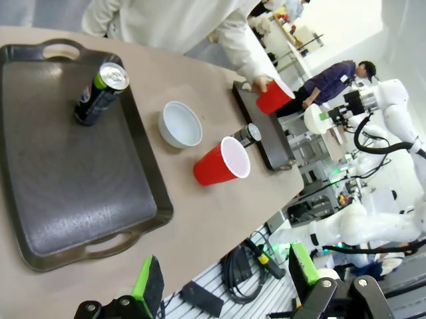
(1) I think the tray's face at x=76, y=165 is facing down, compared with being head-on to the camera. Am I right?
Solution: no
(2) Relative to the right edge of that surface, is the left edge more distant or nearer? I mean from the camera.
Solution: nearer
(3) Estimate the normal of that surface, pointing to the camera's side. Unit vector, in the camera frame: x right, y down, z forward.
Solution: (0.72, -0.38, -0.58)
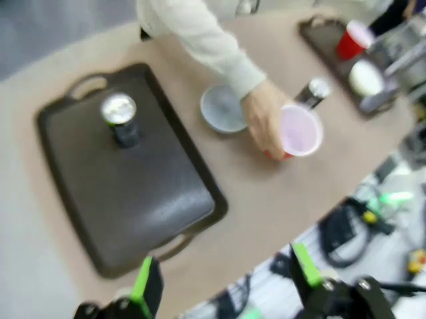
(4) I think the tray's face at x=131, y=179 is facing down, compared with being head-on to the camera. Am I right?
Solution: no
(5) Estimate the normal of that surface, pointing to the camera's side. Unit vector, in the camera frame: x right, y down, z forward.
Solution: (0.20, -0.27, -0.94)
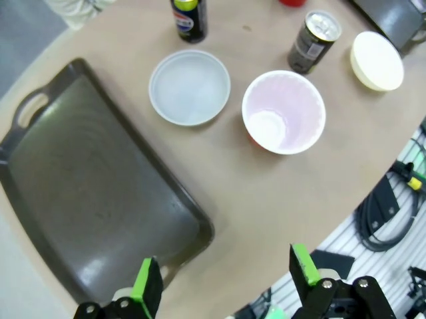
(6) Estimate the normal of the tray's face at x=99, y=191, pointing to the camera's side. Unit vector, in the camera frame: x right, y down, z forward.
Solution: (0.00, -0.08, -1.00)
